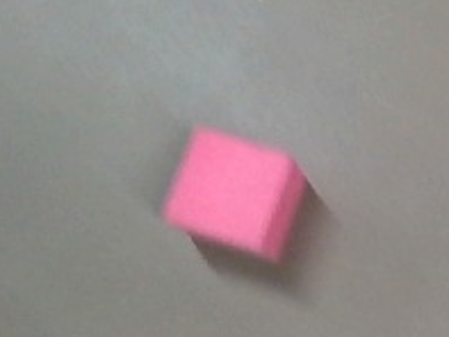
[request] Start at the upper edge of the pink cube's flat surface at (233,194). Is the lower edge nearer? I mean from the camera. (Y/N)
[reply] Y
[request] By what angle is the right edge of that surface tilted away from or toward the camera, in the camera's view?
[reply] toward the camera by 13 deg
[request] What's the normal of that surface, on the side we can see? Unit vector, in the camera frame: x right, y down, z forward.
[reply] [-0.22, -0.25, -0.94]
